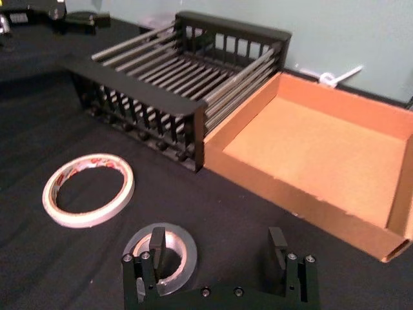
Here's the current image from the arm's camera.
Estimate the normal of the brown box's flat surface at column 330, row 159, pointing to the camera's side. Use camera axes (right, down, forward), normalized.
(-0.01, -0.72, -0.69)
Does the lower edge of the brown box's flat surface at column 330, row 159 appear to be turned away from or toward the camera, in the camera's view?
toward the camera
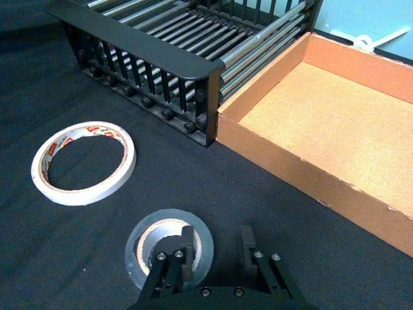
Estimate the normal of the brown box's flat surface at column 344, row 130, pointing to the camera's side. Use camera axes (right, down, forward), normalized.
(0.00, -0.63, -0.78)
